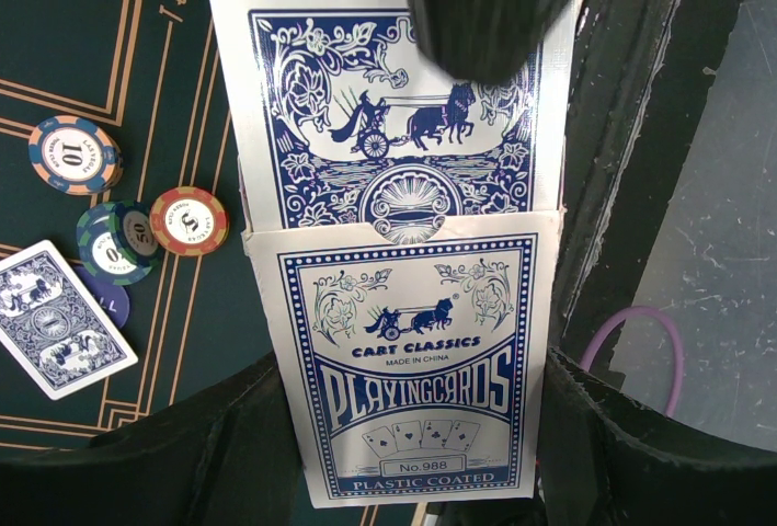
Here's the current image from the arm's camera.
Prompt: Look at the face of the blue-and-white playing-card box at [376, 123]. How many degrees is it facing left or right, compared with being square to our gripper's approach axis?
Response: Right by 7 degrees.

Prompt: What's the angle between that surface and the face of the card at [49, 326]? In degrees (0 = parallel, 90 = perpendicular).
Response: 6 degrees.

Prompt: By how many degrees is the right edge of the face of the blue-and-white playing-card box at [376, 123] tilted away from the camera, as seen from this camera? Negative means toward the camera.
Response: -1

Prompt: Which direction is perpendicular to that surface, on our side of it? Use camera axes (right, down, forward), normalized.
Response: (0.01, 0.36, -0.93)

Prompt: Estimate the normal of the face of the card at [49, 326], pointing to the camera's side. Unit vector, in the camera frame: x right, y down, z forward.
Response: (0.01, 0.26, -0.97)

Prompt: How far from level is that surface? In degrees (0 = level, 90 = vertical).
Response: 5 degrees.

